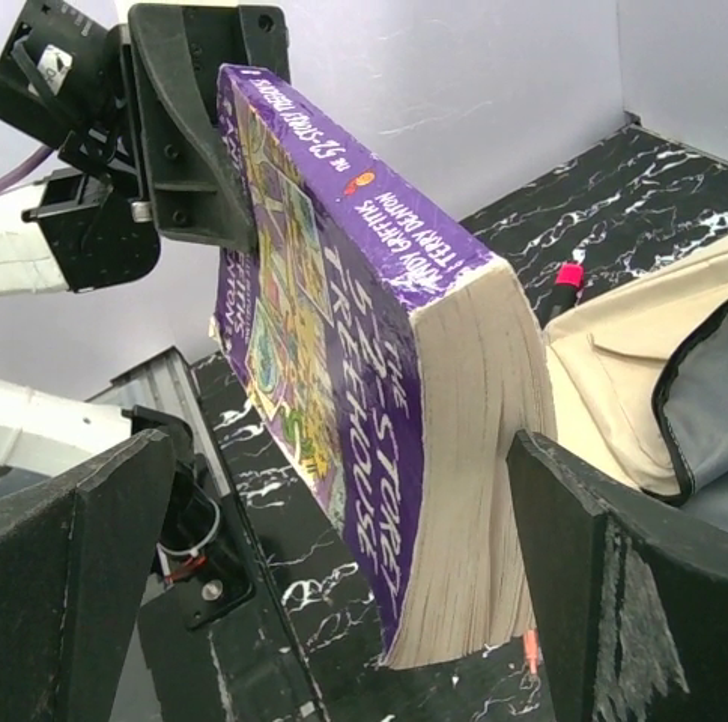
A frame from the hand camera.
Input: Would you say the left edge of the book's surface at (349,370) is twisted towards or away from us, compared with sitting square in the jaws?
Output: away from us
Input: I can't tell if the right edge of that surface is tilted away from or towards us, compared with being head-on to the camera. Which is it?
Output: towards us
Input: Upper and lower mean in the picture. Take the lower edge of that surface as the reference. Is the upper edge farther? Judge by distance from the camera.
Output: no
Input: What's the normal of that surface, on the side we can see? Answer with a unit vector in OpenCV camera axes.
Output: (-0.92, 0.21, -0.32)
